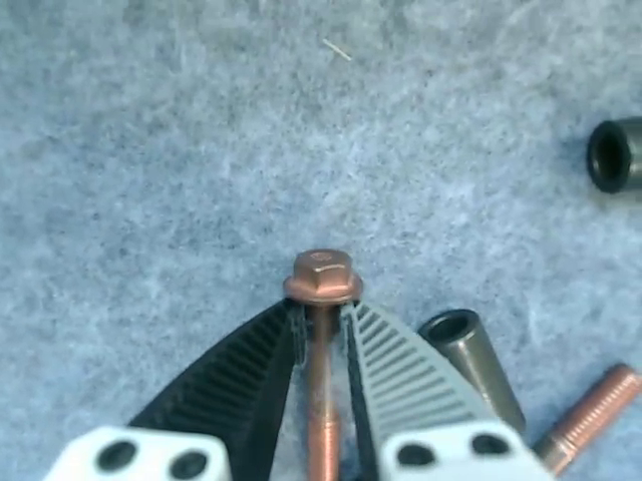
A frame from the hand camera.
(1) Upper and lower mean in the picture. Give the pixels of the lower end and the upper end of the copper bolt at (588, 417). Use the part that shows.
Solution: (544, 465) and (633, 369)
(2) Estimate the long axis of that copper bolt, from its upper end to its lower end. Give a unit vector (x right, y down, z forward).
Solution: [-0.65, 0.76, 0.07]
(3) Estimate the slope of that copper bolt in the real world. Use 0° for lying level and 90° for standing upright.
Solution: 5°
